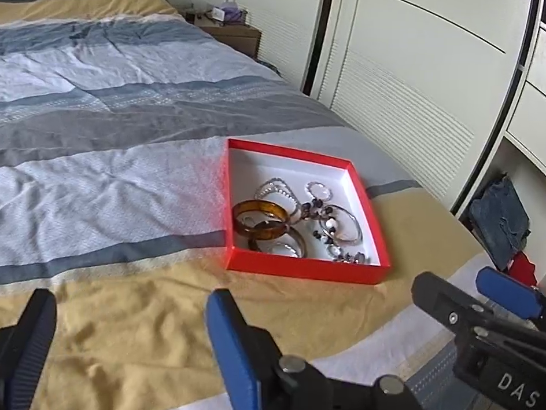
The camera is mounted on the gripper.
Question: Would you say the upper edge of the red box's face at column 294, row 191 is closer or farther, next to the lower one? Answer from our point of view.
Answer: farther

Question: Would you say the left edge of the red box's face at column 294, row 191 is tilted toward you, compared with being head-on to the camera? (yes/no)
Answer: yes

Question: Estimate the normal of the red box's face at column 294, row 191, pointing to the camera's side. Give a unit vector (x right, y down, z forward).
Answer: x=0.30, y=-0.71, z=-0.64

